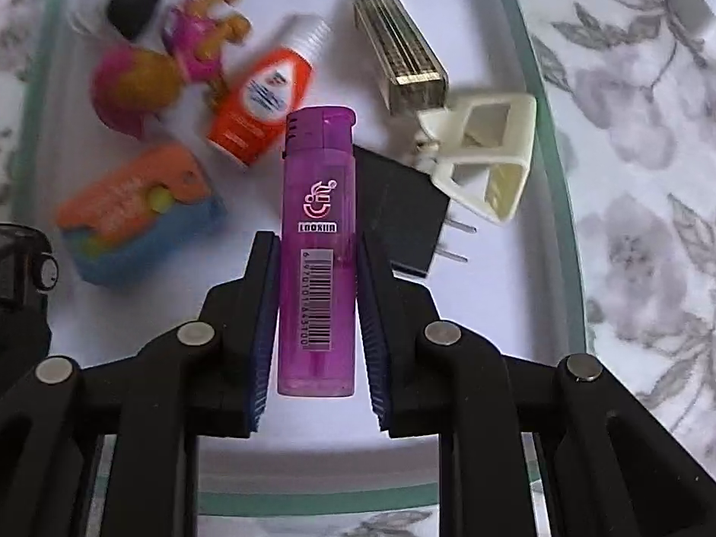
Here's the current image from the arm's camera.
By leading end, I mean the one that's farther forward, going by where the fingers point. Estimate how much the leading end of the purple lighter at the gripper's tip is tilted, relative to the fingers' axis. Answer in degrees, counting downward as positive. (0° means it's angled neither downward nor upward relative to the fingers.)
-53
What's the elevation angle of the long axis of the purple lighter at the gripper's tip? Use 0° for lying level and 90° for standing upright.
2°.
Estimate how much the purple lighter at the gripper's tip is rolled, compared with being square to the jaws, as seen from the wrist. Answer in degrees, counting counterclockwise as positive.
0
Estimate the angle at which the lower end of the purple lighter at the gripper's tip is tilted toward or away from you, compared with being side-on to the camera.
7° toward.
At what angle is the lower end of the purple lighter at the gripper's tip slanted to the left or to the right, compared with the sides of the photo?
0°.
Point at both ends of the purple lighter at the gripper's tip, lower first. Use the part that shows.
(316, 396) and (316, 106)
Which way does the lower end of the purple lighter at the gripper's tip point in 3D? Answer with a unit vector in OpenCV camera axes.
[0.02, 1.00, -0.08]
